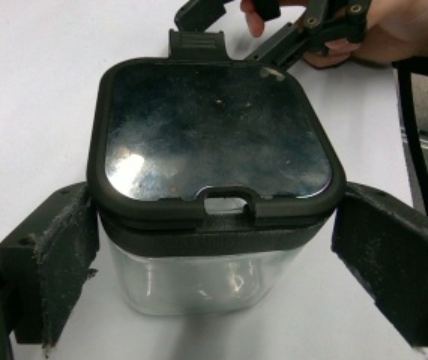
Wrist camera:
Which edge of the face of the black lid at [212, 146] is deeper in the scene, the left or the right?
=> the right edge
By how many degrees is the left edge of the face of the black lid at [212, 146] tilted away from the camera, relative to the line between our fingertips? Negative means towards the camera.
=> -4
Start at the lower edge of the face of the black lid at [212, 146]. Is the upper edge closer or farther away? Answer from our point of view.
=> farther away
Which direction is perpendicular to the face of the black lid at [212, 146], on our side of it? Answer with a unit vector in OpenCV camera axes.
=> (0.13, -0.58, -0.80)
